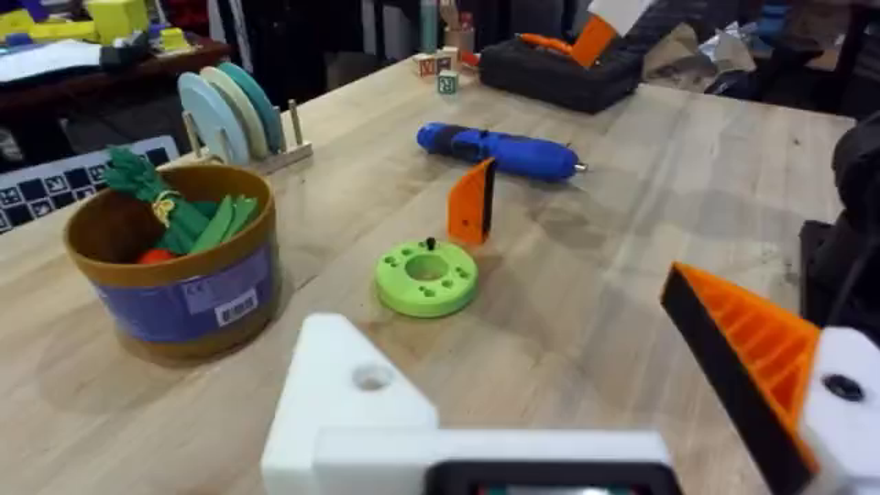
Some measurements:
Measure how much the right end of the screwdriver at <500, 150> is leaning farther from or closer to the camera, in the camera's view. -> closer to the camera by 24°
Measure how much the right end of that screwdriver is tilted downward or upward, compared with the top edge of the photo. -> downward by 13°
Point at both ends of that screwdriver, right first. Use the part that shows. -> <584, 170> and <418, 130>
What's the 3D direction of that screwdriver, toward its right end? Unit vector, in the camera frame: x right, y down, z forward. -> x=0.84, y=0.30, z=-0.45
